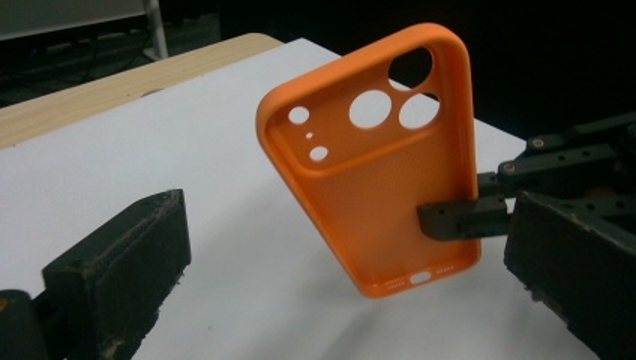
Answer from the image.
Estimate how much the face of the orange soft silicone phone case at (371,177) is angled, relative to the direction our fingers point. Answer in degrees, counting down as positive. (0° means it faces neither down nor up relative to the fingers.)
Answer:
22
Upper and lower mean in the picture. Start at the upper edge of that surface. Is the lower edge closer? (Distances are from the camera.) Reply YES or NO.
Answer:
NO
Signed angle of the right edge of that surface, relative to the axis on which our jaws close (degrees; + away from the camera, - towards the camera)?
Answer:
7
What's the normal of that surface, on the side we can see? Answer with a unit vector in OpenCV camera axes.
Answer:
(0.12, 0.64, -0.76)
